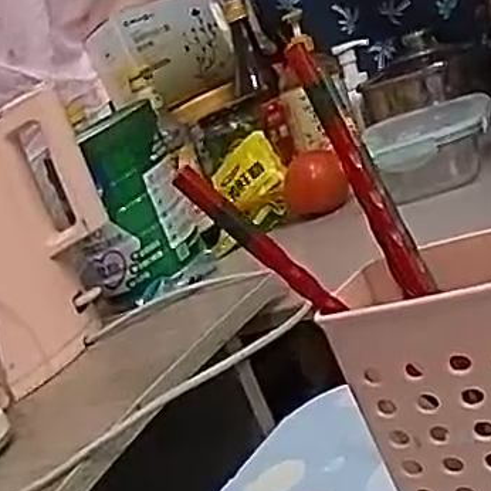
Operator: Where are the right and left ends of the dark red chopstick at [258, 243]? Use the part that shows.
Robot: [341, 316] and [176, 171]
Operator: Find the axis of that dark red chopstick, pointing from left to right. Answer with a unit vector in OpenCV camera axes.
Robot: (0.75, 0.64, 0.18)
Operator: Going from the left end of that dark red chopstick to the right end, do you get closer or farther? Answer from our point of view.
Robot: Farther.
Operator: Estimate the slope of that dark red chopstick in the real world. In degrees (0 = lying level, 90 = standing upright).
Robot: 65 degrees.
